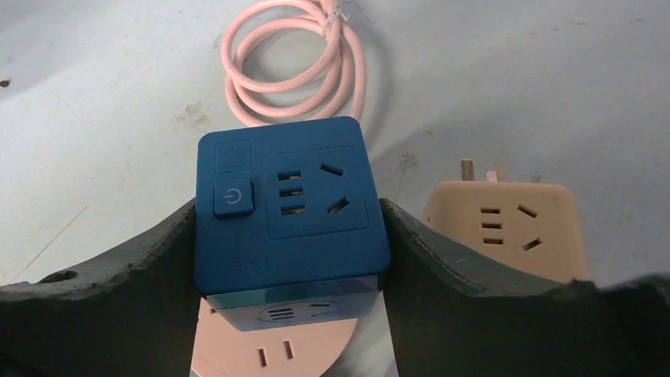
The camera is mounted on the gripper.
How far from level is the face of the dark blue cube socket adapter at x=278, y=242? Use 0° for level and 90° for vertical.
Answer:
7 degrees
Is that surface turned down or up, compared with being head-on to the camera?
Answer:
up
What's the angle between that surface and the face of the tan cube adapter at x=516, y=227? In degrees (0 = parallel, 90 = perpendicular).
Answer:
5 degrees
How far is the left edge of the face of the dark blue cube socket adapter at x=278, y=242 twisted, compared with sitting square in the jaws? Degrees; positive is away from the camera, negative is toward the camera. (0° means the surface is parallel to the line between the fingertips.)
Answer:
4
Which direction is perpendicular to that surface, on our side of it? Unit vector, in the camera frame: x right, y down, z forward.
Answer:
(0.01, -0.42, -0.91)
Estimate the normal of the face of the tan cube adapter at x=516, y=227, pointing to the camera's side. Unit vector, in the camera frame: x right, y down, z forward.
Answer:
(-0.04, -0.35, -0.93)
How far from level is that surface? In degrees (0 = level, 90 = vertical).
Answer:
2 degrees
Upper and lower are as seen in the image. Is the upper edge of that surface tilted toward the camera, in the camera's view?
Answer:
no
